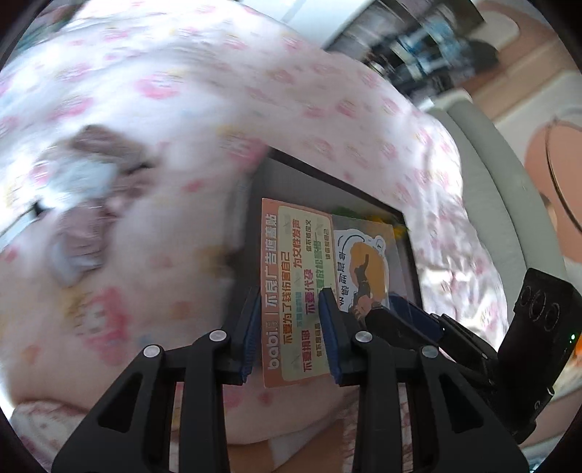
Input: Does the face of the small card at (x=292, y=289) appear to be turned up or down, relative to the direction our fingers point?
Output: up
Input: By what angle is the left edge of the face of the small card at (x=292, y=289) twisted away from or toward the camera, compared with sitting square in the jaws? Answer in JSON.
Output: {"direction": "toward", "degrees": 22}
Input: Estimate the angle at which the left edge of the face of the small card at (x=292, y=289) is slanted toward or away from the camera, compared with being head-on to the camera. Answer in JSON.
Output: {"direction": "toward", "degrees": 24}
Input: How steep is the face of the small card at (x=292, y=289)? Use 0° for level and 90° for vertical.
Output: 9 degrees
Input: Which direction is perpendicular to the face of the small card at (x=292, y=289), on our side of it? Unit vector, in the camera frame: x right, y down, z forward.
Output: [0.39, -0.33, -0.86]
